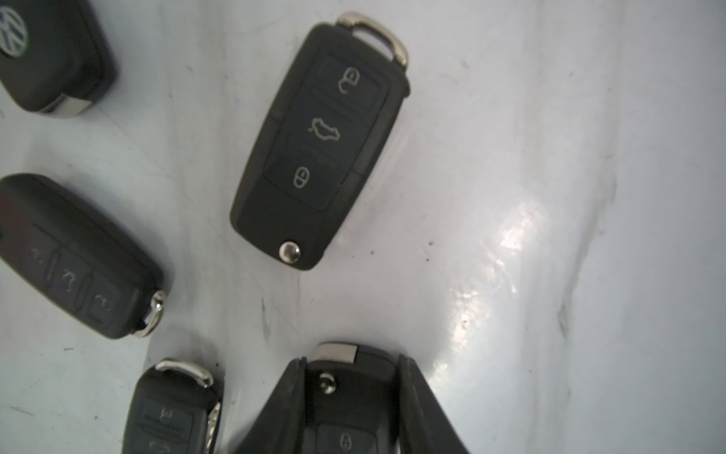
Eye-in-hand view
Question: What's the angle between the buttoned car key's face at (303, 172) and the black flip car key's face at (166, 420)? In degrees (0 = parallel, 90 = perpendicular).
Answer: 5 degrees.

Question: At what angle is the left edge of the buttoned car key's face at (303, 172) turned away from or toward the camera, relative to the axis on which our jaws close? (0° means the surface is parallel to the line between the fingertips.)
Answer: 6 degrees away.

